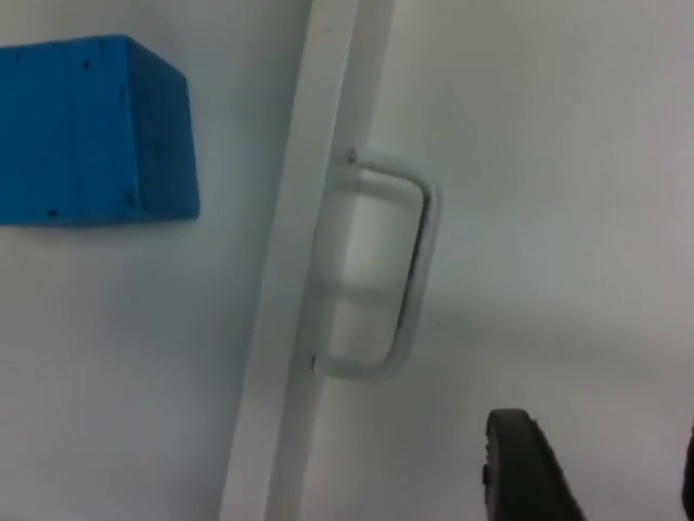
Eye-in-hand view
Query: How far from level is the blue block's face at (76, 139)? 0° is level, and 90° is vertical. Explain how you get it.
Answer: Normal (right, down, forward): [-0.15, 0.02, -0.99]
Up: [-0.23, 0.01, -0.97]
Result: 5 deg
